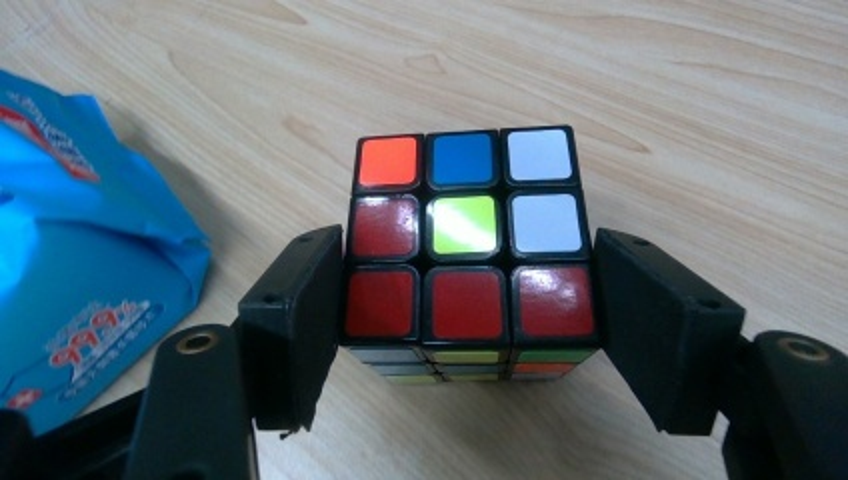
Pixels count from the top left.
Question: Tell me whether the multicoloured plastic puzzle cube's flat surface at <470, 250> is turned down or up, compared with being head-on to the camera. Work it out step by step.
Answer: Normal (right, down, forward): x=-0.08, y=-0.38, z=-0.92
Result: up

